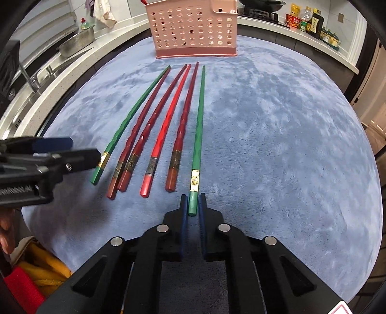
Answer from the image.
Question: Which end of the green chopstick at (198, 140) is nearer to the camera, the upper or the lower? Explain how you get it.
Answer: Ends: upper (204, 65); lower (192, 216)
Axis, lower to upper (right, down, forward): (0.08, -0.86, 0.50)
Result: the lower end

